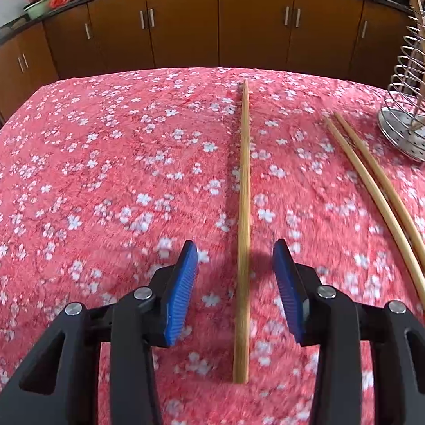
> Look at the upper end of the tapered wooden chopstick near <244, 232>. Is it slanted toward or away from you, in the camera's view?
Away.
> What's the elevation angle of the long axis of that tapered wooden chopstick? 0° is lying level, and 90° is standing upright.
0 deg.
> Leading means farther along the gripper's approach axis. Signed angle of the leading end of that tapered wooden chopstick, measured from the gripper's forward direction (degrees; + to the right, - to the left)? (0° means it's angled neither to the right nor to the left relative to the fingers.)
2
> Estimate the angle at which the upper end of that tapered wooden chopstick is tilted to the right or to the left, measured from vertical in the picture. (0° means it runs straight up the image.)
1 deg right.
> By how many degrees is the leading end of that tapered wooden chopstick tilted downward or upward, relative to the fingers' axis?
36 deg up.
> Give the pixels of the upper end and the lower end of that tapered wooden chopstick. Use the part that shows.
<245, 78> and <240, 383>
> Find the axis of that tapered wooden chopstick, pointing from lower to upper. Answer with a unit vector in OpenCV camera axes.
(0.09, -0.84, 0.53)
